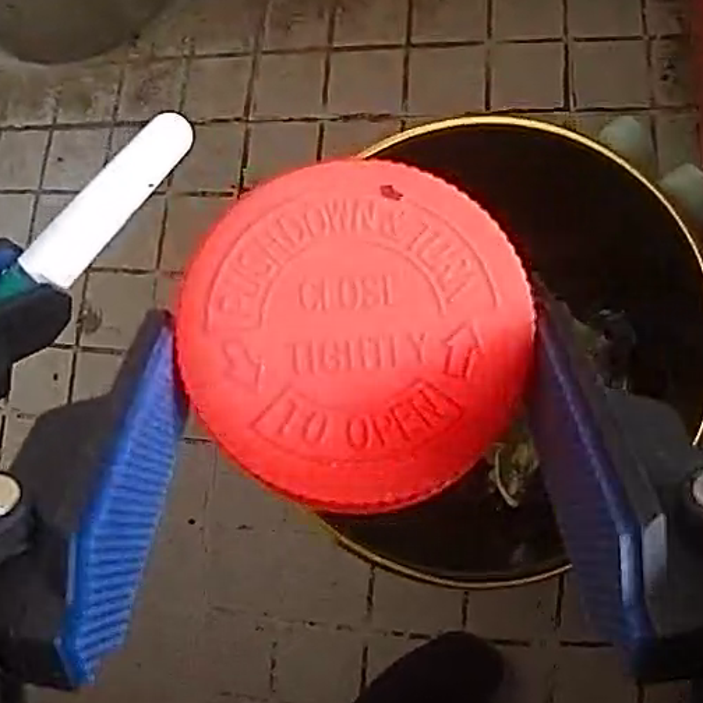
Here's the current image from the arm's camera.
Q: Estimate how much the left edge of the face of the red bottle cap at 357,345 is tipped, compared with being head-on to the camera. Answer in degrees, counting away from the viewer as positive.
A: -1
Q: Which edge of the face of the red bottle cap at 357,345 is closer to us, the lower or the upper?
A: lower
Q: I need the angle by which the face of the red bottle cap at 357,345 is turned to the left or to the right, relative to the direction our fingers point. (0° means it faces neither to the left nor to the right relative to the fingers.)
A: right by 1°
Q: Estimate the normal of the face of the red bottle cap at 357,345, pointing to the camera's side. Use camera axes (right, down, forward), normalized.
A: x=0.00, y=-0.15, z=-0.99
